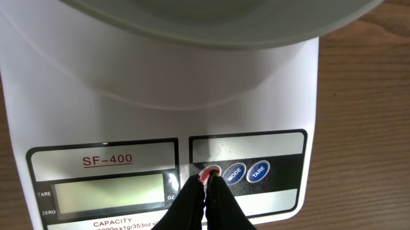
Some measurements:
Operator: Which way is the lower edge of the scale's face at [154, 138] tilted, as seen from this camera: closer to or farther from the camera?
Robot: Farther.
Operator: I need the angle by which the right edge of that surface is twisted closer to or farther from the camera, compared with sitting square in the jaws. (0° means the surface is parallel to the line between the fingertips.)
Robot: Farther by 12 deg.
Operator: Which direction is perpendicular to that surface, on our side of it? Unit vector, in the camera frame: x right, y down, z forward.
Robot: [0.19, 0.23, -0.95]
